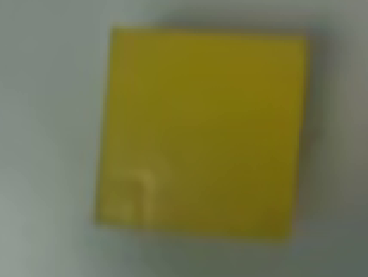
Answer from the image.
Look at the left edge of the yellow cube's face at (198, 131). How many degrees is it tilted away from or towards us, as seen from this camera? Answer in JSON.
{"direction": "away", "degrees": 2}
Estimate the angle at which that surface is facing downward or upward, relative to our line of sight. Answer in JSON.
{"direction": "up", "degrees": 5}
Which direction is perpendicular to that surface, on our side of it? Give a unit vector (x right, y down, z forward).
[-0.05, -0.09, -0.99]
